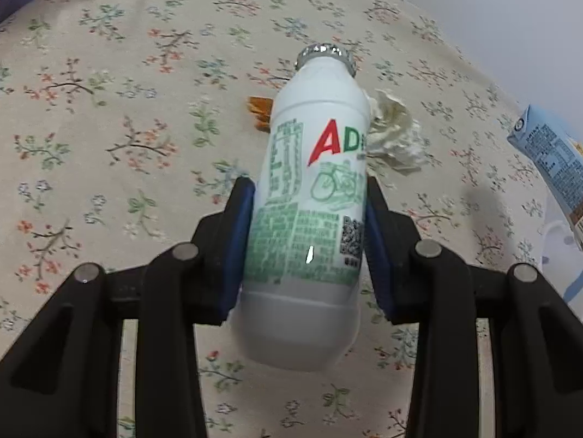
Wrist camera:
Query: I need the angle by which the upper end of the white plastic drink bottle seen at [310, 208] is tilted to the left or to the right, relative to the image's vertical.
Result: 6° right
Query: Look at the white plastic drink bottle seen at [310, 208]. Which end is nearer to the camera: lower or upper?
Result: lower
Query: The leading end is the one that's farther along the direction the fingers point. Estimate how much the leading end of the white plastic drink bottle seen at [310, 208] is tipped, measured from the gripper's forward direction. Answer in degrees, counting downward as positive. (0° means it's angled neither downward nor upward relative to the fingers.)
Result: -42
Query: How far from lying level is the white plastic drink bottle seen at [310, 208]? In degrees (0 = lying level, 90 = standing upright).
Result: 7°
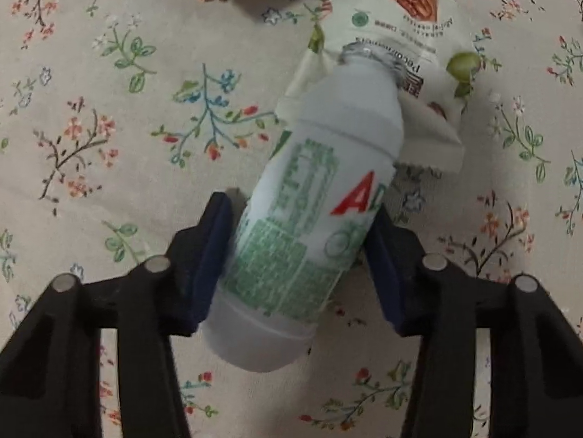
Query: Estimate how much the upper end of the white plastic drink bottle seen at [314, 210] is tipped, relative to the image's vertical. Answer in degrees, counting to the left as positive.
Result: -24
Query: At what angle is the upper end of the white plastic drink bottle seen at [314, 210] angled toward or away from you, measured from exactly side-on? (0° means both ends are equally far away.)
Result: 3° toward
